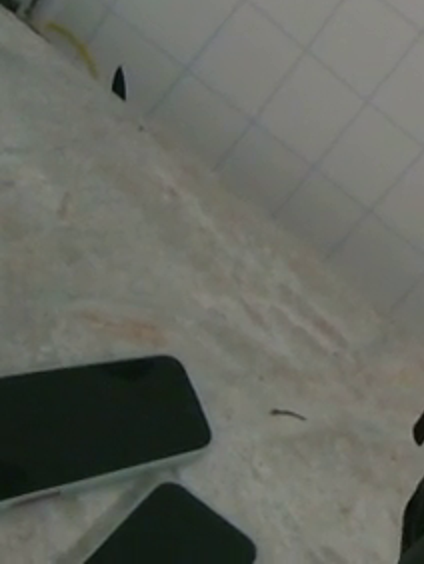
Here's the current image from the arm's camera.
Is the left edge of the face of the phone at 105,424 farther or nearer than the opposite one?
Nearer.
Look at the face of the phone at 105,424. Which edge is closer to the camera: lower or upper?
Lower.
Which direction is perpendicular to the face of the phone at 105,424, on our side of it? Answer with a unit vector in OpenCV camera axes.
(0.44, -0.62, -0.65)
